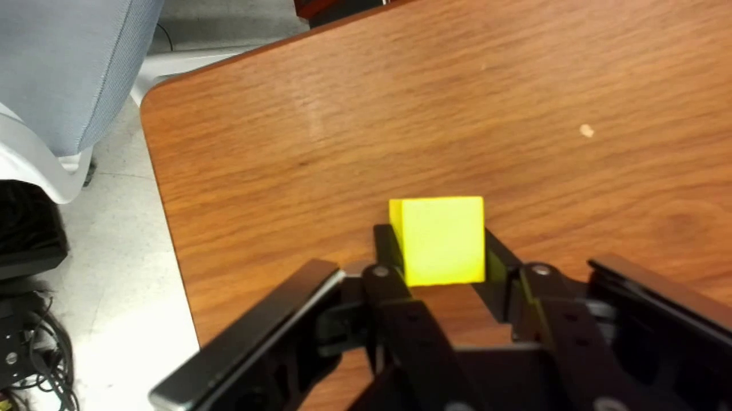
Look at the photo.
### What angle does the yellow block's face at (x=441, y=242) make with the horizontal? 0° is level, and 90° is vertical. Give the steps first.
Normal (right, down, forward): x=0.06, y=-0.03, z=-1.00
Up: x=-0.15, y=0.02, z=-0.99
Result: 13°

